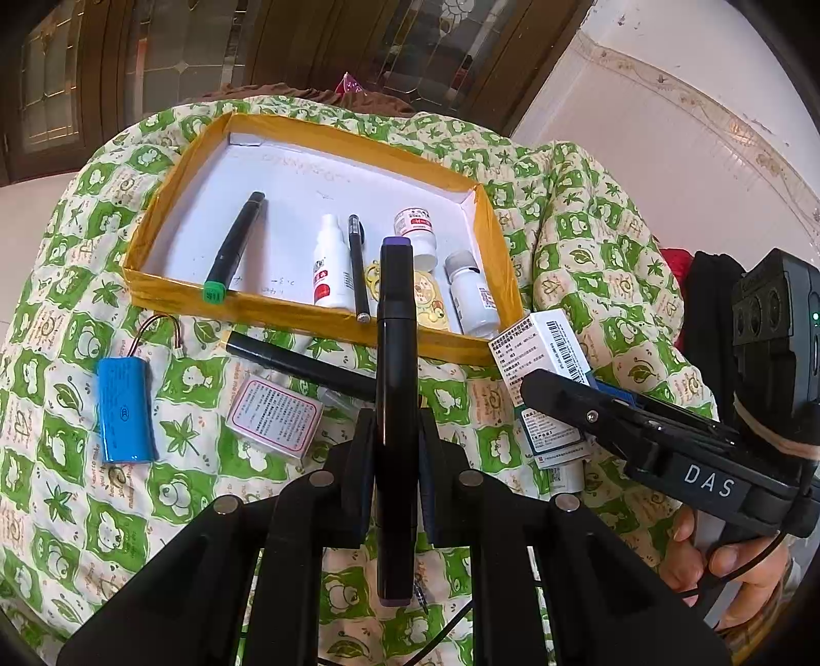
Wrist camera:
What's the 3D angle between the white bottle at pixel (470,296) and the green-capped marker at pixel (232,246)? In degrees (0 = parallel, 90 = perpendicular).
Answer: 18°.
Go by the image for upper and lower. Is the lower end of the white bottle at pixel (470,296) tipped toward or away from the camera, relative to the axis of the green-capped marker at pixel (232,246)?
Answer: Away from the camera.
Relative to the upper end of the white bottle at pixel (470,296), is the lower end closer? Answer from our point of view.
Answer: Yep.
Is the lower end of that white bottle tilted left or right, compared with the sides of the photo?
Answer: Right.
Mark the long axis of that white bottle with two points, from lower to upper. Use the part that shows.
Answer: (485,340) and (454,252)
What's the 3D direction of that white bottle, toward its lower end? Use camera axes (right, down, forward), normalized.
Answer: [0.20, 0.89, -0.41]
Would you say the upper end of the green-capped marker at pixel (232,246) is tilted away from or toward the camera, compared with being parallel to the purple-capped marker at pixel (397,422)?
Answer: Away from the camera.
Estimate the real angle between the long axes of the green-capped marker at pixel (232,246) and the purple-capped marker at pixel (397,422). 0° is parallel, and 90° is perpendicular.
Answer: 31°.
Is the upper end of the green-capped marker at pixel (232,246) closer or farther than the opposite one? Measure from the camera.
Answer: Farther.
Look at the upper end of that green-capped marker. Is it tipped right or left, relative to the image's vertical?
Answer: Right.
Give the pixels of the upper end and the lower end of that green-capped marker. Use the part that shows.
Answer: (259,191) and (210,303)
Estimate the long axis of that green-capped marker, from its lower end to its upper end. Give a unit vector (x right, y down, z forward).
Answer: [-0.21, -0.72, 0.66]
